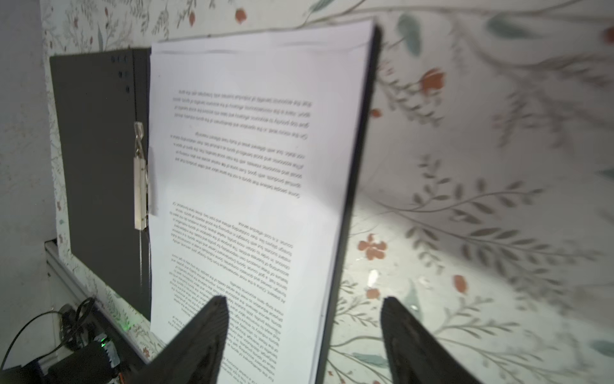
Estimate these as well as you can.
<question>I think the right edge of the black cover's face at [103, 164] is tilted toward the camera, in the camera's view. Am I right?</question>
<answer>yes</answer>
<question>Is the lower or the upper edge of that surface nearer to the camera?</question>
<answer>the upper edge</answer>
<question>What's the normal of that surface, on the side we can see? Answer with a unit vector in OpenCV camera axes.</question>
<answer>[-0.45, 0.14, -0.88]</answer>
